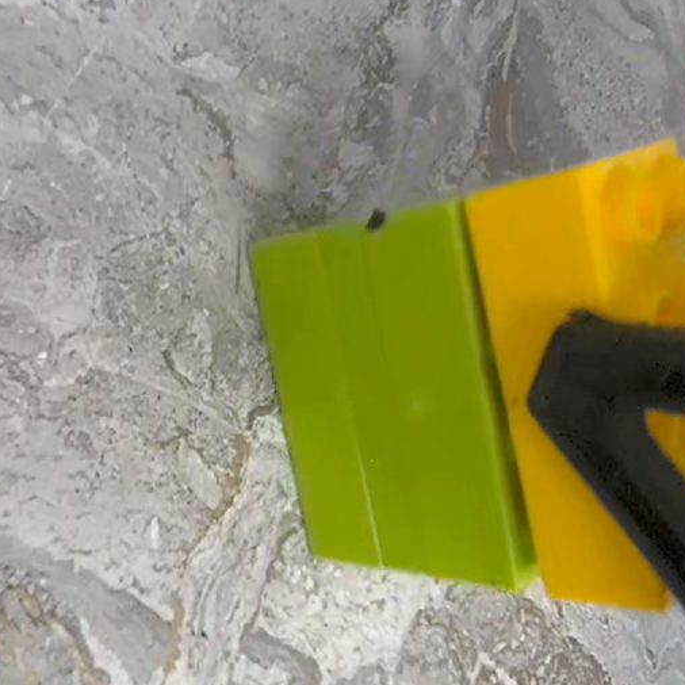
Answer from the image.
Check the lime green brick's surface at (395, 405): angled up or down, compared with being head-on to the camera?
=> down
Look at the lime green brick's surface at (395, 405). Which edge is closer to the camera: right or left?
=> the right edge
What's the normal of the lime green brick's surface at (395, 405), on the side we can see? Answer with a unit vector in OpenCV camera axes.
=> (-0.50, 0.19, -0.85)
